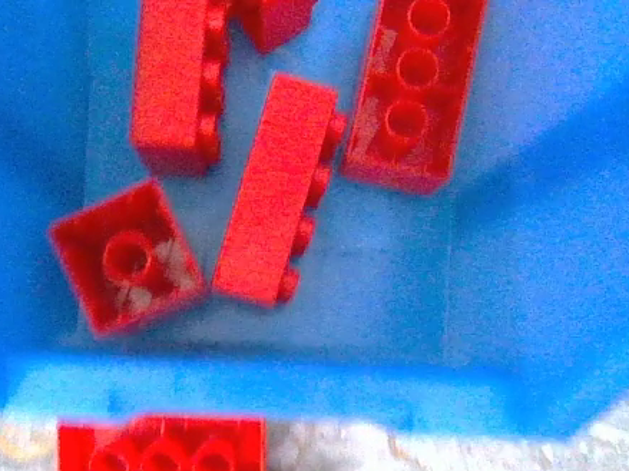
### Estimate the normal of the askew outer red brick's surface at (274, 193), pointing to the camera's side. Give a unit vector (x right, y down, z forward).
x=0.12, y=-0.18, z=-0.98

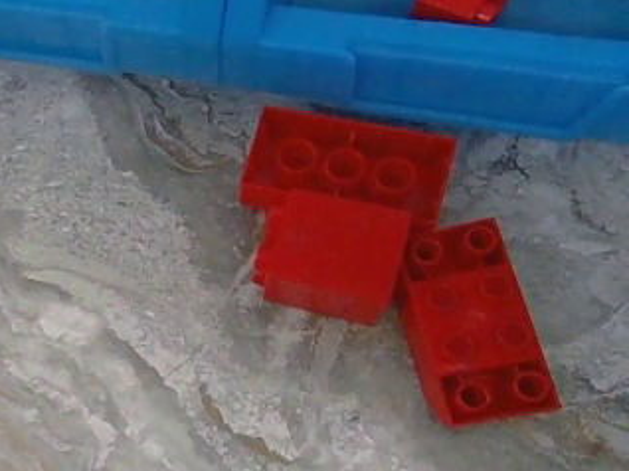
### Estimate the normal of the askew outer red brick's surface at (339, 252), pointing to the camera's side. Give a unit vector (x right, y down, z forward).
x=0.04, y=-0.31, z=-0.95

